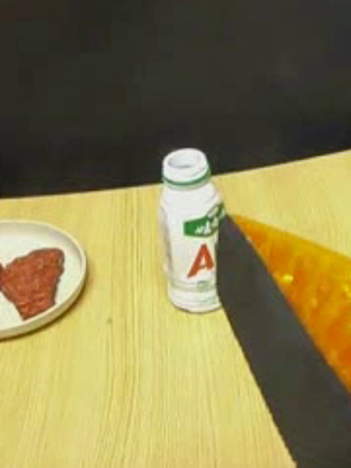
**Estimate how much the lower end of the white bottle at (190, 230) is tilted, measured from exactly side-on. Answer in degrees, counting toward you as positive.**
-34

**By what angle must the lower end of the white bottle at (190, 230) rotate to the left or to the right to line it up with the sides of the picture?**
Turn it left by 2°.

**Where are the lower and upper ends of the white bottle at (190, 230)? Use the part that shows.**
(191, 312) and (187, 148)

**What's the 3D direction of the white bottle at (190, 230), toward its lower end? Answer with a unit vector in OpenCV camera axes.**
(0.04, 0.83, 0.56)

